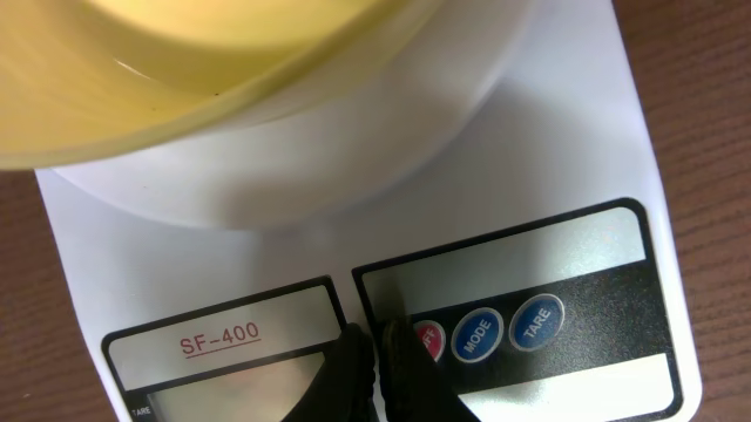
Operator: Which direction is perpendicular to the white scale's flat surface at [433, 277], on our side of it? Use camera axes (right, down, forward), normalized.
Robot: x=-0.11, y=0.13, z=-0.99
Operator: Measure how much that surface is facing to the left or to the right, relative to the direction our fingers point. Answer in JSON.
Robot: {"direction": "left", "degrees": 6}
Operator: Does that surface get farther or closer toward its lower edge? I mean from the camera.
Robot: farther
